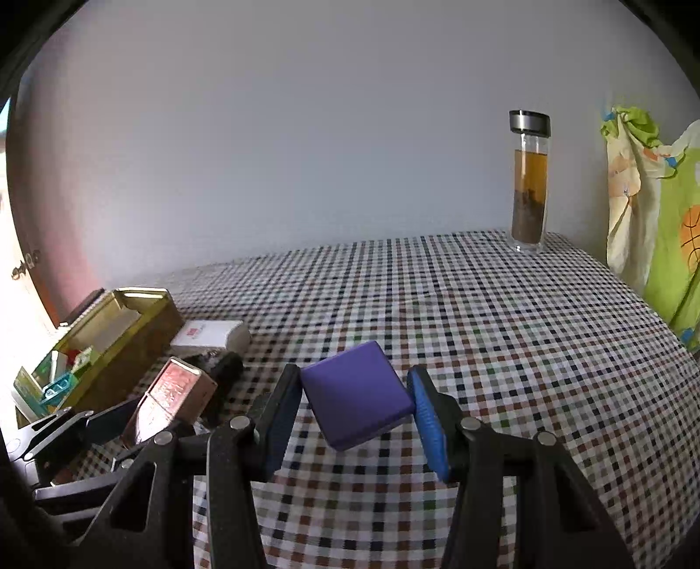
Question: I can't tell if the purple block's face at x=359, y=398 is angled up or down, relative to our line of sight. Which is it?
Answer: up

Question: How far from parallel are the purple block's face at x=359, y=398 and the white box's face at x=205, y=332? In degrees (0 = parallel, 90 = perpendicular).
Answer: 20°

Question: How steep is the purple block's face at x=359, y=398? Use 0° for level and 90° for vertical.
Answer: 19°

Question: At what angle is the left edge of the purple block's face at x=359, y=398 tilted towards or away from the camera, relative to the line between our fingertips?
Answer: 6° away from the camera

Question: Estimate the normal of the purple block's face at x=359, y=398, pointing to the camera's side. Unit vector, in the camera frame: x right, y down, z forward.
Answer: [-0.10, -0.65, -0.75]

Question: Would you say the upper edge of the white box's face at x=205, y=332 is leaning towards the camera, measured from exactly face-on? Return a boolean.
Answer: false

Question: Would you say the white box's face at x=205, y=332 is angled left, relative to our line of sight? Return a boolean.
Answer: true

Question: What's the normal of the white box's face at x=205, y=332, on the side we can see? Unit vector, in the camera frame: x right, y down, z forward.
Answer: [-0.14, -0.86, -0.49]

